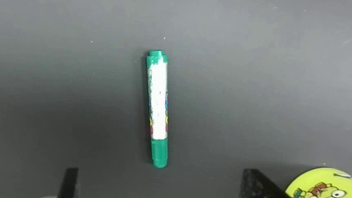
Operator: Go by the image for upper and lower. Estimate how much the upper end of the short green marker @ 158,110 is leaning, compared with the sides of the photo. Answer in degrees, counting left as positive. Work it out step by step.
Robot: Ends: upper 155,50; lower 161,167
Result: 3
